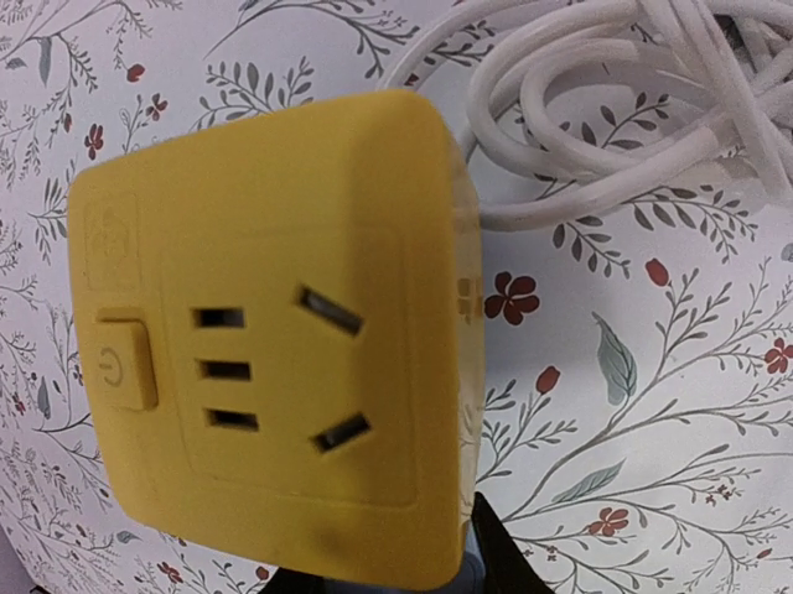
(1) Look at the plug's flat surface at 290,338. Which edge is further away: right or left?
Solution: Left
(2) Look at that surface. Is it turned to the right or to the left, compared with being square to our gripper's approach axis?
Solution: Left
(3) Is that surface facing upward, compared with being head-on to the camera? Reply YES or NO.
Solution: NO
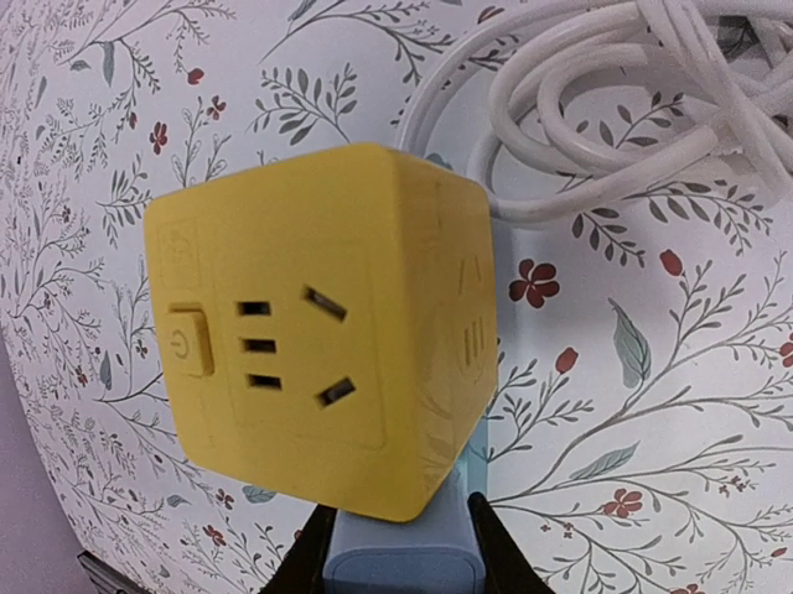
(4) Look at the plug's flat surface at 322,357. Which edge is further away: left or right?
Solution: Left
